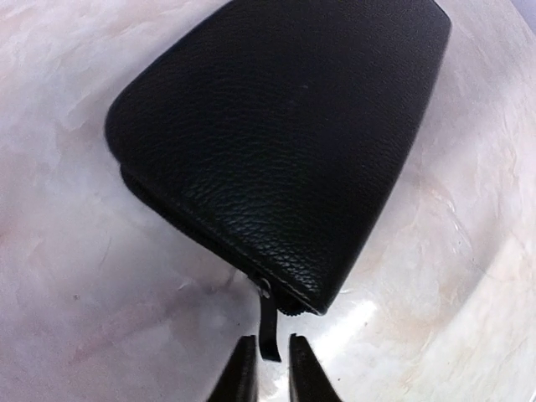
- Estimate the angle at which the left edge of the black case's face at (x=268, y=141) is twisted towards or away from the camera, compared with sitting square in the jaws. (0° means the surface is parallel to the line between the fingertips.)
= Towards the camera by 18 degrees
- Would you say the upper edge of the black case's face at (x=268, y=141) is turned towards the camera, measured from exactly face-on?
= No
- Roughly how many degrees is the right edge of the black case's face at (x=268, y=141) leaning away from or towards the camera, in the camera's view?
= Away from the camera by 18 degrees
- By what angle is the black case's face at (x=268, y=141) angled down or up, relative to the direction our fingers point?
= Up by 36 degrees
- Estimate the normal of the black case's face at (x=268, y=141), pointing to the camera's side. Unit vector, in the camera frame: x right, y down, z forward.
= x=0.29, y=-0.17, z=-0.94
